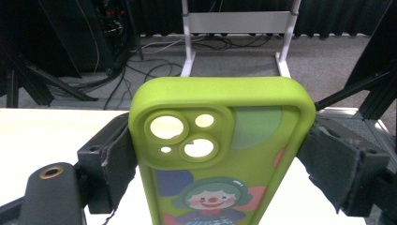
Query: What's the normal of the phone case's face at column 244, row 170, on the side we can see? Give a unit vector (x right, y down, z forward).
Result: [0.07, 0.58, -0.81]
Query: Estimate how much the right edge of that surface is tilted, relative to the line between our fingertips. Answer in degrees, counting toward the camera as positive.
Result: -4
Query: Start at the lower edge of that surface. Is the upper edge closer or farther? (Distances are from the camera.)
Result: Closer
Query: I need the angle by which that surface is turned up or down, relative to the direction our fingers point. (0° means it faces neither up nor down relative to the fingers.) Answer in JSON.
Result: {"direction": "down", "degrees": 18}
